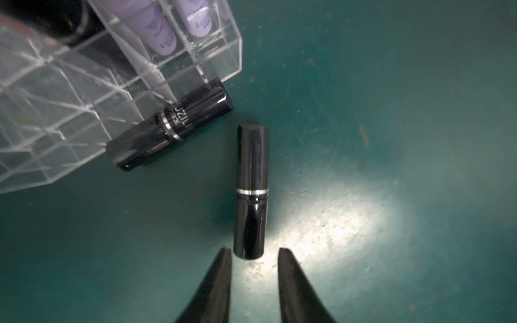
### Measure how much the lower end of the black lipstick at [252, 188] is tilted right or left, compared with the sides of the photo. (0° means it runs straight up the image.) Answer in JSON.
{"direction": "left", "degrees": 2}

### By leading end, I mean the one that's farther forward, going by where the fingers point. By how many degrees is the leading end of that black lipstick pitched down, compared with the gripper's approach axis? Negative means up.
-66

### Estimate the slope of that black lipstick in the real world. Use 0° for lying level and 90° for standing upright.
0°

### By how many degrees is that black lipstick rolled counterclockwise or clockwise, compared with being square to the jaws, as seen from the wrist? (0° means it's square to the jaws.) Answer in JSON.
{"direction": "clockwise", "degrees": 3}

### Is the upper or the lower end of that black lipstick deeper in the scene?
lower

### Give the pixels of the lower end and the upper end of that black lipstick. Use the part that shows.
[249, 259] and [255, 124]

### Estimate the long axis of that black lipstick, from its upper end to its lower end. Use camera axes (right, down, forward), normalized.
[-0.04, 1.00, 0.08]

